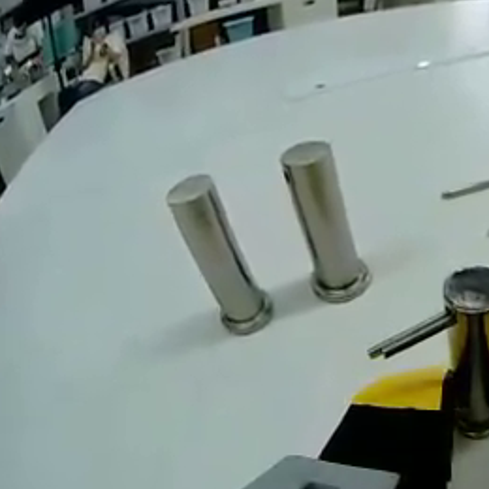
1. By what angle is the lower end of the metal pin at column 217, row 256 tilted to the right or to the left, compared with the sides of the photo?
26 deg right.
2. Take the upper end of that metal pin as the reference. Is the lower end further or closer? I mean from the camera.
Further.
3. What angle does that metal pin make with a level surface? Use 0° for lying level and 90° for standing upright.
89 deg.
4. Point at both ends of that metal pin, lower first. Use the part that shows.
column 257, row 329 and column 183, row 180
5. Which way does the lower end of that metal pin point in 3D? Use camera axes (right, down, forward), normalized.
x=0.35, y=0.77, z=0.54
